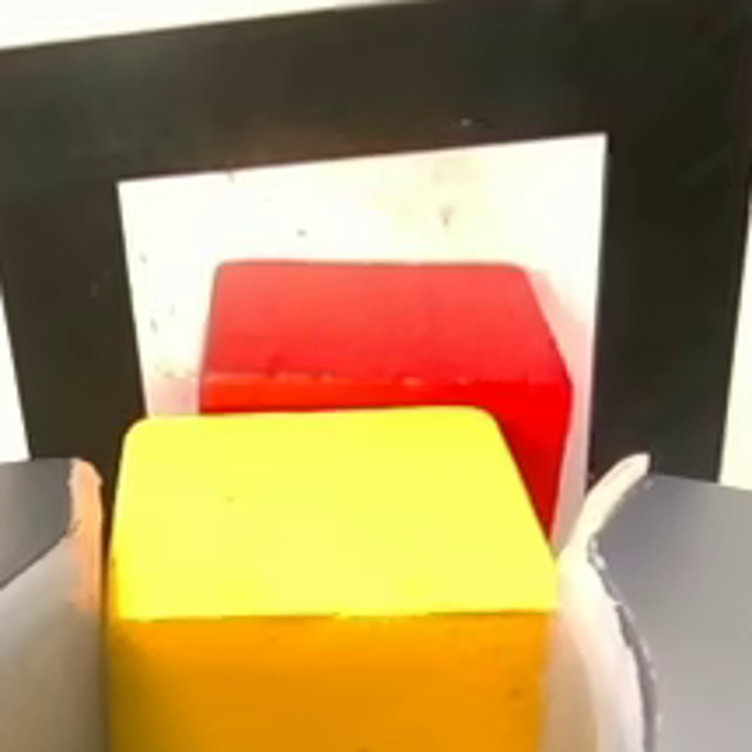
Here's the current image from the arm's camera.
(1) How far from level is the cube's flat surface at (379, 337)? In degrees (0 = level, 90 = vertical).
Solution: 89 degrees.
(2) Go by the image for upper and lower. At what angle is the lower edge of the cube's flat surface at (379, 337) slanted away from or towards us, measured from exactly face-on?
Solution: 69 degrees towards.
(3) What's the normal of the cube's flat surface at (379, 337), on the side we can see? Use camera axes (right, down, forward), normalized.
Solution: (0.04, -0.93, -0.38)
